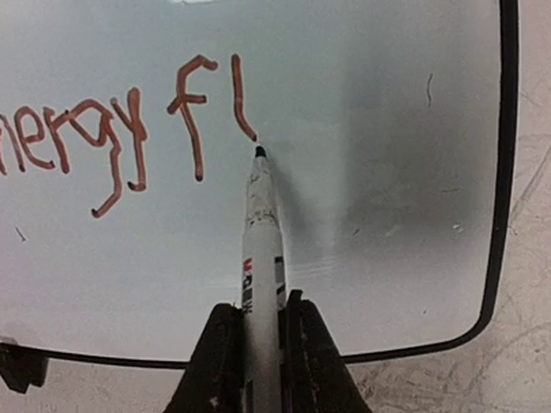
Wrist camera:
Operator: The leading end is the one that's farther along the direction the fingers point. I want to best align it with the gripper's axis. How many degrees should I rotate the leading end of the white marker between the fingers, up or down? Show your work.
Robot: Ends: upper (x=260, y=147); lower (x=266, y=412)
Axis, lower to upper (right, down, forward): [-0.04, -0.55, 0.83]
Fingers: [-0.03, -0.65, 0.76]
Result: turn it up by 7°
